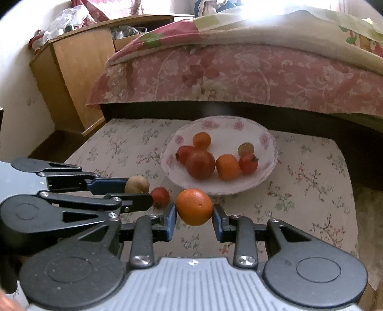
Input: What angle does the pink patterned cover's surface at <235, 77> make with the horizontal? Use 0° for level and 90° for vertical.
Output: 66 deg
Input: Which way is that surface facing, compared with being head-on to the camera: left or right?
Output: Left
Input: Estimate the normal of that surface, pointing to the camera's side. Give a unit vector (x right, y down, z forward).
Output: (-0.44, 0.31, -0.84)
